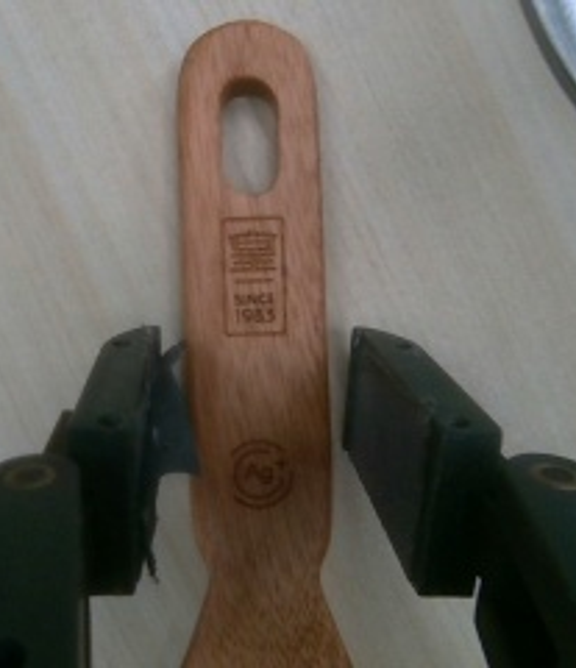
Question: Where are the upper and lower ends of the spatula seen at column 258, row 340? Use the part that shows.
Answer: column 239, row 22 and column 277, row 664

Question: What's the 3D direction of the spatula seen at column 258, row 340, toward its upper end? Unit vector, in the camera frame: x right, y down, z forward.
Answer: [-0.06, -1.00, 0.02]

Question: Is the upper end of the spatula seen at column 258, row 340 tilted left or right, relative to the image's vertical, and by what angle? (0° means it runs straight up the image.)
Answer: 3° left.

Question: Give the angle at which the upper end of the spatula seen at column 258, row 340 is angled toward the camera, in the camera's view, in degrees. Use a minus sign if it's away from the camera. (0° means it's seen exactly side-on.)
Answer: -1

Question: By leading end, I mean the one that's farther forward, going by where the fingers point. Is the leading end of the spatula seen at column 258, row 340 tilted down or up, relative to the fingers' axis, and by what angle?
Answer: 71° up.

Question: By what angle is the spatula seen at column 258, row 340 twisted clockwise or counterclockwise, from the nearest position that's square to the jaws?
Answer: 4° counterclockwise.

